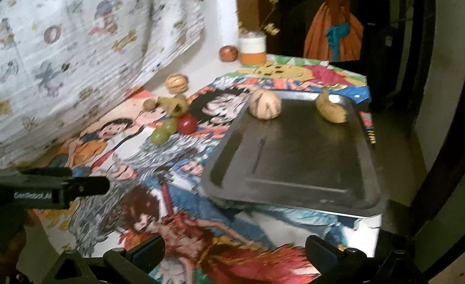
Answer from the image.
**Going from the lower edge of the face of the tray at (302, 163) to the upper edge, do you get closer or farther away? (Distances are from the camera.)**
Farther away

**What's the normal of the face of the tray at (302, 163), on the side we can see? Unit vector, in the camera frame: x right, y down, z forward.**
x=-0.13, y=-0.83, z=-0.54

